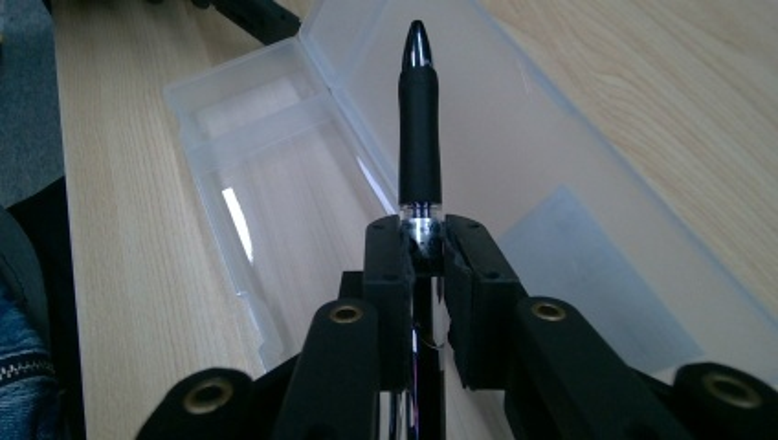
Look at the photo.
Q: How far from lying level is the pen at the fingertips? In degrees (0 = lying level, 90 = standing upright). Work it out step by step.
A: Ends: upper (416, 21); lower (432, 437)
Axis, lower to upper (right, down, forward): (-0.02, -0.98, 0.18)
Up: (-0.03, -0.41, -0.91)
Result: 14 deg.
